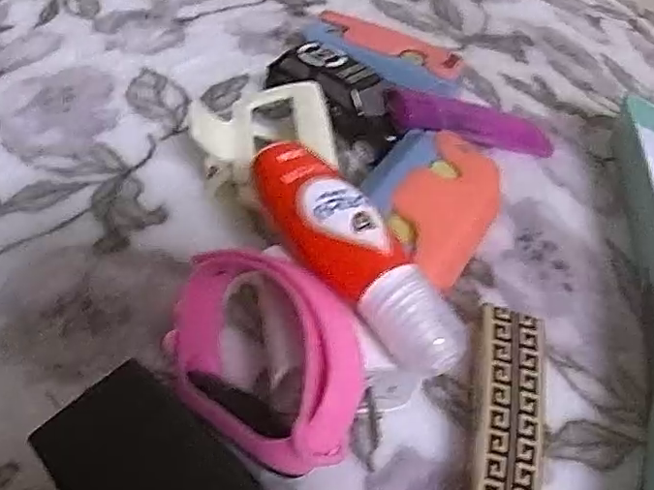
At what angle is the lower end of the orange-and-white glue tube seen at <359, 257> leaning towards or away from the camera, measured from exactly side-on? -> 24° towards the camera
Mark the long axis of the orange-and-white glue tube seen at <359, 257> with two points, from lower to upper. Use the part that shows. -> <450, 370> and <256, 155>
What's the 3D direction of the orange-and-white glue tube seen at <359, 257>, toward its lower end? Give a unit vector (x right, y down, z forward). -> x=0.60, y=0.67, z=-0.43
